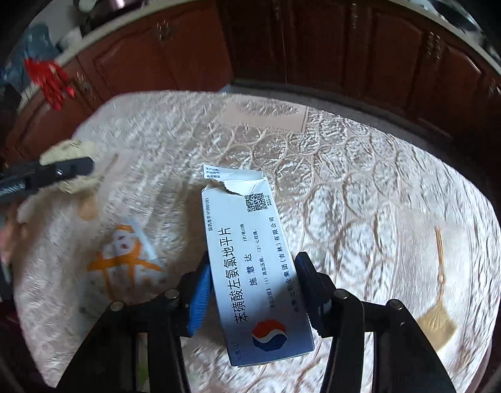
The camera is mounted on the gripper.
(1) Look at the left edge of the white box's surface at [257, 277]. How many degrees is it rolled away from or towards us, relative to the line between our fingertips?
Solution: 0 deg
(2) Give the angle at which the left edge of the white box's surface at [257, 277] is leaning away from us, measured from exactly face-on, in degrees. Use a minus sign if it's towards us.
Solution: -2
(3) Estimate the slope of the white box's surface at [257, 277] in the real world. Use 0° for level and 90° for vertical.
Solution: 10 deg
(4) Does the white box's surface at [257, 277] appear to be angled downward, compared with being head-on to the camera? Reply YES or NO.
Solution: NO
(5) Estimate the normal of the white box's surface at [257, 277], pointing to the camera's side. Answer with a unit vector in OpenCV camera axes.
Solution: [0.00, -0.57, -0.82]
